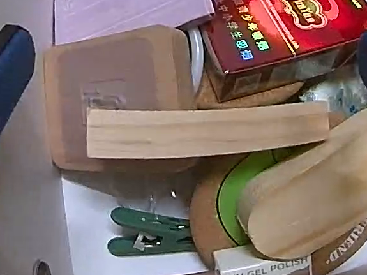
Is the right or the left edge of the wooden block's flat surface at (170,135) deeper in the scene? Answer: Right.
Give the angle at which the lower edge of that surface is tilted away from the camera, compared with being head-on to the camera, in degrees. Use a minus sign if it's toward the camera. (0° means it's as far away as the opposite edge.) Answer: -1
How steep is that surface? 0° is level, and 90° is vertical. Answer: 12°.
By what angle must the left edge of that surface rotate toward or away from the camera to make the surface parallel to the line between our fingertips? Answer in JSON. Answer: {"turn": "away", "degrees": 13}
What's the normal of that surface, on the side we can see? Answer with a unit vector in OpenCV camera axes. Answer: x=0.21, y=-0.02, z=-0.98
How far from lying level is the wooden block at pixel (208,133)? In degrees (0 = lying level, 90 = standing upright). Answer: 10°.
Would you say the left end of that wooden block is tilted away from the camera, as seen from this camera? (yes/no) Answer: No.
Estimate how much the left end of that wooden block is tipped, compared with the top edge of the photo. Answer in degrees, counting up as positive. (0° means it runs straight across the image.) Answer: -4
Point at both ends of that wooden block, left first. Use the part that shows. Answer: (86,136) and (328,117)
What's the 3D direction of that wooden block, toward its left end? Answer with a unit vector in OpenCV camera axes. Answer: x=-0.97, y=0.06, z=-0.24
